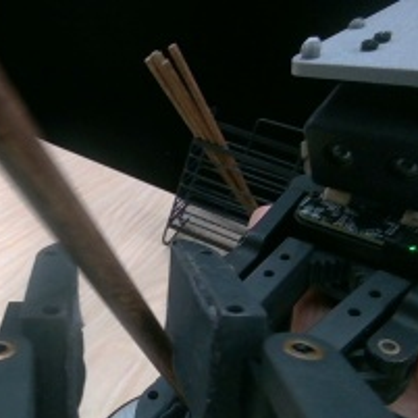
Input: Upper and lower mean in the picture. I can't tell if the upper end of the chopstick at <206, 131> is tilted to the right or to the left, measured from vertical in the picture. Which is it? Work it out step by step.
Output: Ends: upper <157, 48>; lower <253, 211>
Result: Left
